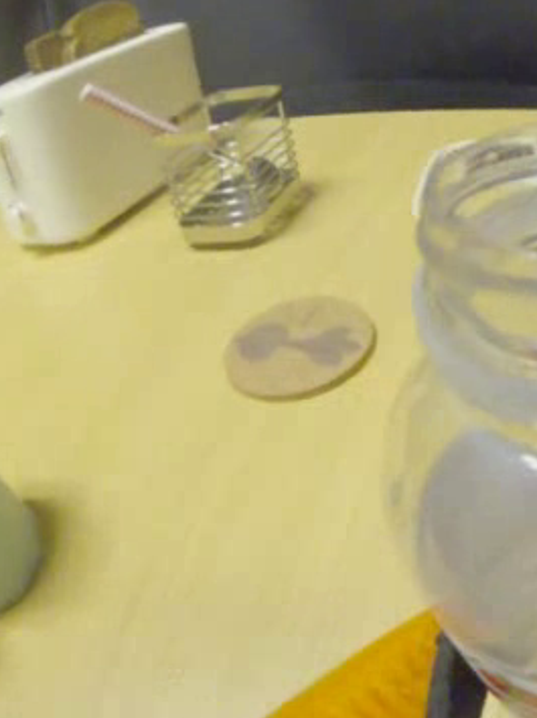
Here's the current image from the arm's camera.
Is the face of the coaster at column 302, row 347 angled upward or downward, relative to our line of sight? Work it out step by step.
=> Normal (right, down, forward): (-0.36, -0.72, -0.60)
Result: Upward.
